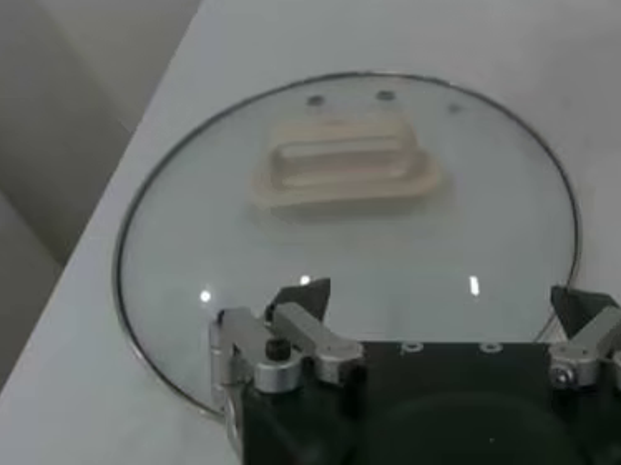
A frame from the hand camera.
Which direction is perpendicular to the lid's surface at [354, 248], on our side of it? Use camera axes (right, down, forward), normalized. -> x=-0.16, y=-0.61, z=-0.78
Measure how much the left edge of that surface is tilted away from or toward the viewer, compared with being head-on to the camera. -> 8° away from the viewer
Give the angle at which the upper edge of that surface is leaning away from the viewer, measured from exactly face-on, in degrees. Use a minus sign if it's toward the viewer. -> 36
